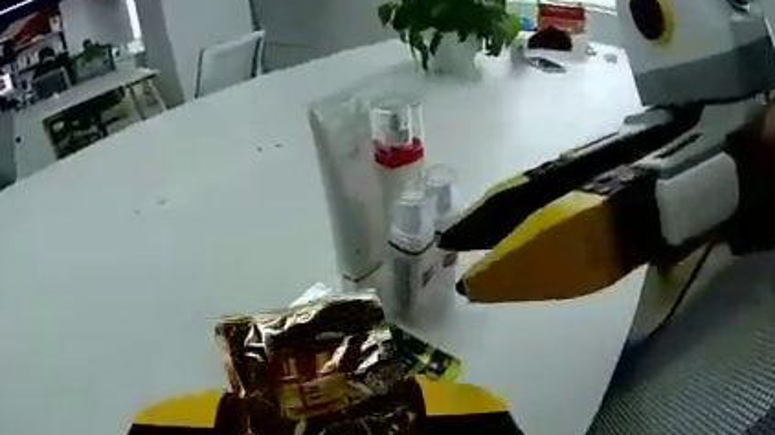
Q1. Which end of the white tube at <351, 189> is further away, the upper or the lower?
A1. lower

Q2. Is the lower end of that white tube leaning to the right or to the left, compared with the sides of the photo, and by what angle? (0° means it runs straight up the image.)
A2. 9 degrees right

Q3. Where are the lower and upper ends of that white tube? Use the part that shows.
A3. <365, 282> and <335, 96>

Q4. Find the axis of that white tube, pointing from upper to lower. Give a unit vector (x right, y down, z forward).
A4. [0.09, 0.84, 0.54]

